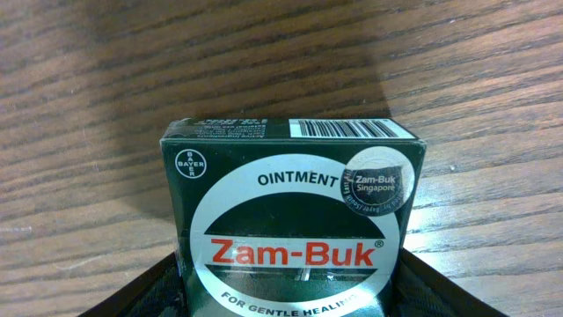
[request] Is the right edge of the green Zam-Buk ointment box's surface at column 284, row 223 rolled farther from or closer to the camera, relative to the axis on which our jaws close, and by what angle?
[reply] 0°.
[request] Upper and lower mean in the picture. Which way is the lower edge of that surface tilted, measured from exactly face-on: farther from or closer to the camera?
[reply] Farther from the camera.
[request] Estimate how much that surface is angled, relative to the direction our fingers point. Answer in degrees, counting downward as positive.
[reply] -7
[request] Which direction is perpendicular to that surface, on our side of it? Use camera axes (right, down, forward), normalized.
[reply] [-0.01, 0.32, -0.95]
